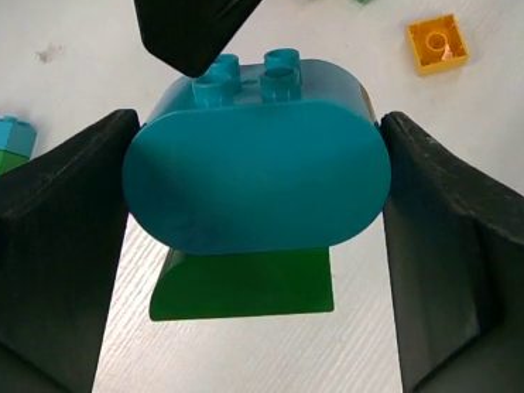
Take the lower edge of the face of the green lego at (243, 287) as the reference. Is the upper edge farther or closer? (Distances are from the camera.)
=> Closer.
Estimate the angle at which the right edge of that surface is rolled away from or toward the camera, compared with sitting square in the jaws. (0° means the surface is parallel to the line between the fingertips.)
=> 7° toward the camera.
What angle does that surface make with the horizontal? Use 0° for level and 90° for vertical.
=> 15°.
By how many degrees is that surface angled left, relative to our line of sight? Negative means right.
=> 10
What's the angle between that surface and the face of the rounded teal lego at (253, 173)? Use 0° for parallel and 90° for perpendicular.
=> 18°.
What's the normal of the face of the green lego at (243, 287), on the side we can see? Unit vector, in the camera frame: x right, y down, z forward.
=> [-0.14, 0.17, -0.98]
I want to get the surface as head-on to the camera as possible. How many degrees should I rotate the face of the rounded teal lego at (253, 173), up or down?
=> Turn it 26° up.
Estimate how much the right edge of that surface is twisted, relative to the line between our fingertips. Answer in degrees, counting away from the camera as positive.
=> -2
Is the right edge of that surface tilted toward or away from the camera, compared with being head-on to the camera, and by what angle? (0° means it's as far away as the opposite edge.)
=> 5° toward the camera.
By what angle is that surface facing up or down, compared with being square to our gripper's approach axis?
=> 36° up.
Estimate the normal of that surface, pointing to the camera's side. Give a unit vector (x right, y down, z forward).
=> [-0.06, 0.47, -0.88]
